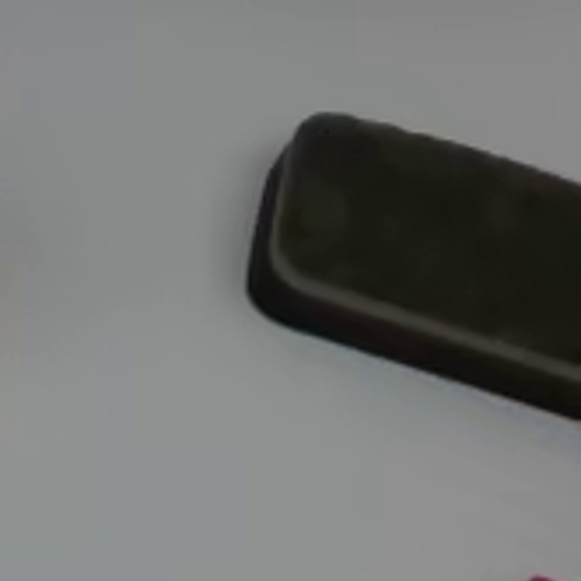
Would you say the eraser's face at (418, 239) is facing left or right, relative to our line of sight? Right.
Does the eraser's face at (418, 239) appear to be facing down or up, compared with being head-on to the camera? Up.
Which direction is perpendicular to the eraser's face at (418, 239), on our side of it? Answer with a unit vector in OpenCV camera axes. x=0.31, y=-0.53, z=-0.79
